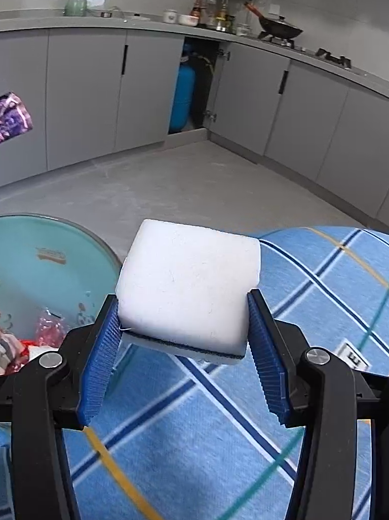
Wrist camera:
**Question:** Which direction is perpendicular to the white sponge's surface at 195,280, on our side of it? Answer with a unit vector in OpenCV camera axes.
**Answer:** (0.05, -0.59, -0.80)

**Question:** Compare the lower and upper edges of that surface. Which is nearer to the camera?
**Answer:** the lower edge

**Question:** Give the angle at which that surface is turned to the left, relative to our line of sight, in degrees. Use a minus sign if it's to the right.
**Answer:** -4

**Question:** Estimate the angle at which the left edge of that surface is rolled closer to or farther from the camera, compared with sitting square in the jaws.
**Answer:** 1 degree closer to the camera

